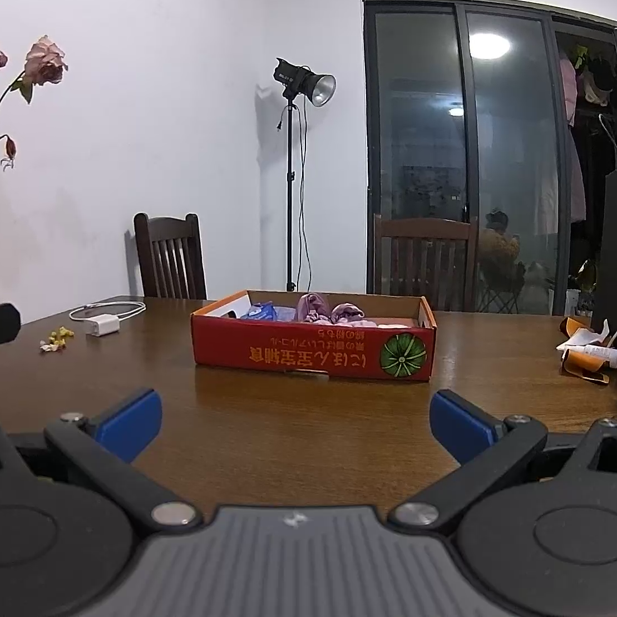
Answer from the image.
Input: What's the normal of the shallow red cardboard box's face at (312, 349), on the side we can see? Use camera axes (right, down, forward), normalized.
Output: x=-0.21, y=0.21, z=-0.95
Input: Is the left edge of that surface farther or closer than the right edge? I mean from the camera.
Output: Farther
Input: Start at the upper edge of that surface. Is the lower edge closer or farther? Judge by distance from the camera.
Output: Farther
